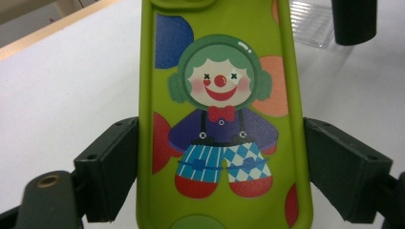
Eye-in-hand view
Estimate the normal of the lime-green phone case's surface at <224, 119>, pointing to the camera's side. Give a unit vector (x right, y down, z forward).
[-0.01, -0.17, -0.98]
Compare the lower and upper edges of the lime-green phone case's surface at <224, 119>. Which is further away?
Upper
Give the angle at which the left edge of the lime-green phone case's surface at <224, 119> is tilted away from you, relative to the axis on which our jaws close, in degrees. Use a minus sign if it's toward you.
1
